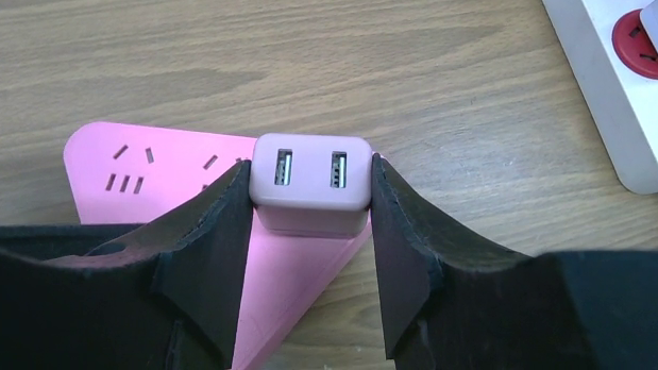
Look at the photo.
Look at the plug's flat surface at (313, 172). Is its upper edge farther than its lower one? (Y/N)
Y
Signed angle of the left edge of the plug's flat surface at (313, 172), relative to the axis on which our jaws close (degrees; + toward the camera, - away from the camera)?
2
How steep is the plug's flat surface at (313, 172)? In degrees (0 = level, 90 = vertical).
7°
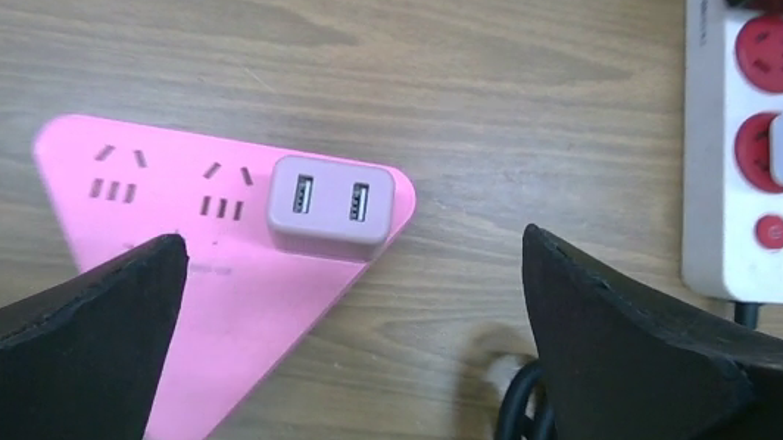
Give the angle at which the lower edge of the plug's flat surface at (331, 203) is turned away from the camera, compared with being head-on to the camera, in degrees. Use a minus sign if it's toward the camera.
-7
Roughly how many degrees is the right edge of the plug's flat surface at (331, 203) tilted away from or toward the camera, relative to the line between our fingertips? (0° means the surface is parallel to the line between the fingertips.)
away from the camera by 5°
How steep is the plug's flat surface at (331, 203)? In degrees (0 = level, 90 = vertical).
5°
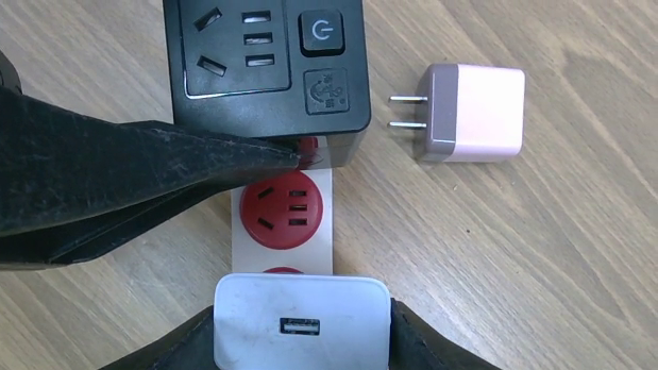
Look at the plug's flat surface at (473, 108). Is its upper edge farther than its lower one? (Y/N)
Y
